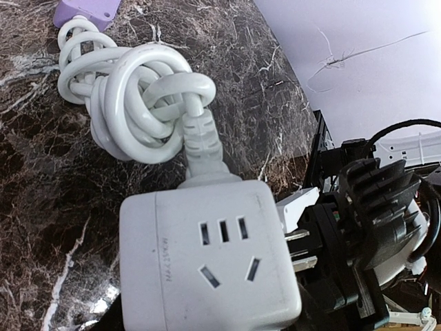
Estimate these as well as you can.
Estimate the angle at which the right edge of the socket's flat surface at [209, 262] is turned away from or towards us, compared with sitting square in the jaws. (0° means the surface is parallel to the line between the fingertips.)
Away by 3°.
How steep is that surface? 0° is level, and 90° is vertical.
49°.
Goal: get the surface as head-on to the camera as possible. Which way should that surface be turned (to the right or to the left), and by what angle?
0°.
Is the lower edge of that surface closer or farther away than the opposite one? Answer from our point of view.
Closer.
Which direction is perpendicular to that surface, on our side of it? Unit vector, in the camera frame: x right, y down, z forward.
x=0.04, y=-0.57, z=-0.82
